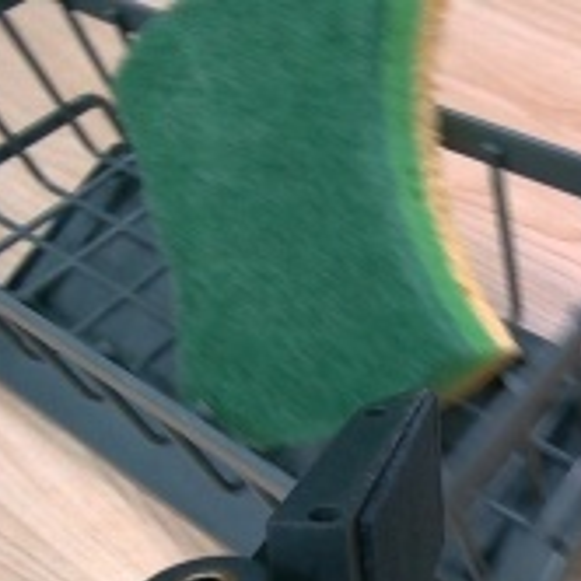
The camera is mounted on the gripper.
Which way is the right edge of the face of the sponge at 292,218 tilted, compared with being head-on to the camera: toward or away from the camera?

Toward

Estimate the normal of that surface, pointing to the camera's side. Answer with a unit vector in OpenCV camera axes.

[-0.68, 0.06, -0.73]

